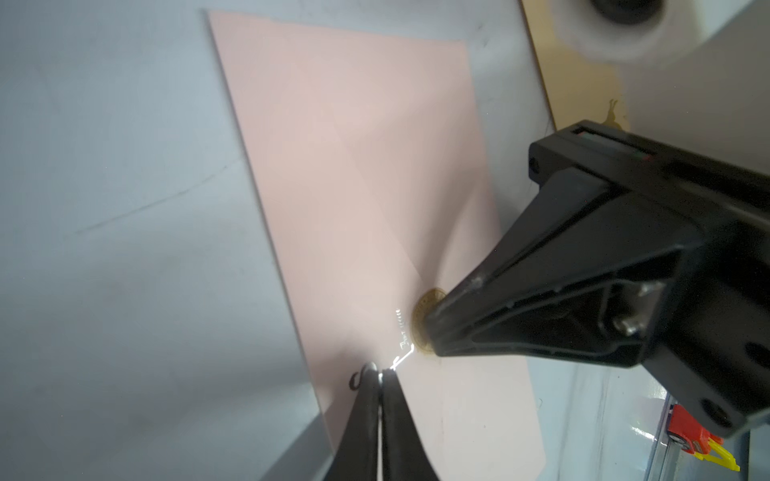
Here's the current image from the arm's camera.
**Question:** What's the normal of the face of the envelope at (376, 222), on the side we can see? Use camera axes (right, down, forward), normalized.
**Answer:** [0.54, 0.01, -0.84]

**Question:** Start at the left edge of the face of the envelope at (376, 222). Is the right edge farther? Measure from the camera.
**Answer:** yes

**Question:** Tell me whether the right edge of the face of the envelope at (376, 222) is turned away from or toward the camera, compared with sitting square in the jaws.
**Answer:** away

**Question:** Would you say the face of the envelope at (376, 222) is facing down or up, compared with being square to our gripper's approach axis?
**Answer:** up

